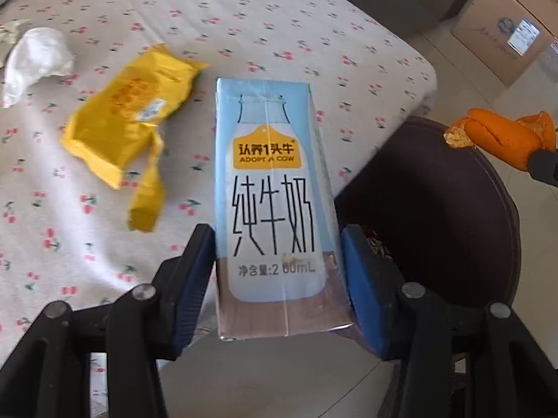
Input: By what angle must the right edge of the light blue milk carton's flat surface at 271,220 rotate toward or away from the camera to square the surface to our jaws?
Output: turn it toward the camera by 8 degrees
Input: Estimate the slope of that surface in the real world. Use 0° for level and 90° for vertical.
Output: 4 degrees
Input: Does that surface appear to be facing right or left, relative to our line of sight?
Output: right
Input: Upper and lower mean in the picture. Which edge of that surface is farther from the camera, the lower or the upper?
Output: upper
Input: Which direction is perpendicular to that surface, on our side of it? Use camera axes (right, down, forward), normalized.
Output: x=0.15, y=-0.40, z=-0.90
